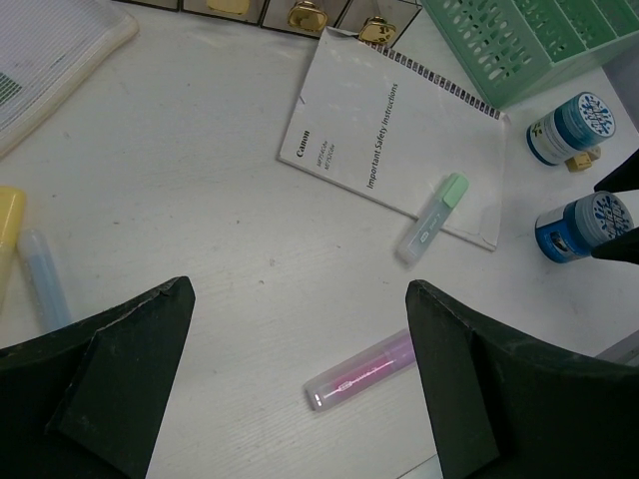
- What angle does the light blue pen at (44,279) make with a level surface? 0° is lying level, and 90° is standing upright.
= 2 degrees
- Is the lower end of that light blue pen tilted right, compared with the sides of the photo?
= Yes
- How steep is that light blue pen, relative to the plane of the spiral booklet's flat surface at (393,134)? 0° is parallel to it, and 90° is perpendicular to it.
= 7 degrees
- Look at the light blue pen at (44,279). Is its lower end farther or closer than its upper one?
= Closer
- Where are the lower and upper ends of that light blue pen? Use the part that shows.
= (61,327) and (27,229)
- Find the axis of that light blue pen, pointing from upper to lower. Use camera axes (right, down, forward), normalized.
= x=0.43, y=0.89, z=-0.16
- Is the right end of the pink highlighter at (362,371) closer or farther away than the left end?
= Farther away
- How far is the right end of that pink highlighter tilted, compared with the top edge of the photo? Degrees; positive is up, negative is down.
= 30
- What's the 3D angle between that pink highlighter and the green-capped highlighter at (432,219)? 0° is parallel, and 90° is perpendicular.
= 27 degrees
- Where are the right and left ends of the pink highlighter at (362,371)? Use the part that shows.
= (414,341) and (309,402)
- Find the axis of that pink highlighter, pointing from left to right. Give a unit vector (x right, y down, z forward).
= x=0.85, y=-0.34, z=0.40
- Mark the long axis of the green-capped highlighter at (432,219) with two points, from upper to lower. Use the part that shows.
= (462,175) and (403,261)
